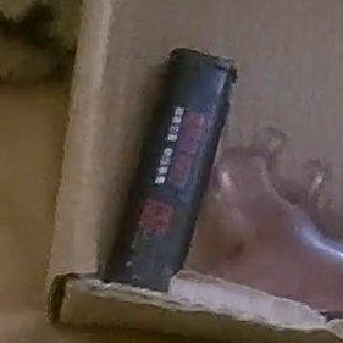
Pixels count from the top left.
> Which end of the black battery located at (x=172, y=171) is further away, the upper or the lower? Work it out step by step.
Ends: lower (x=136, y=291); upper (x=206, y=53)
Axis, upper to lower (right, down, forward): x=-0.27, y=0.91, z=-0.33
Result: the upper end
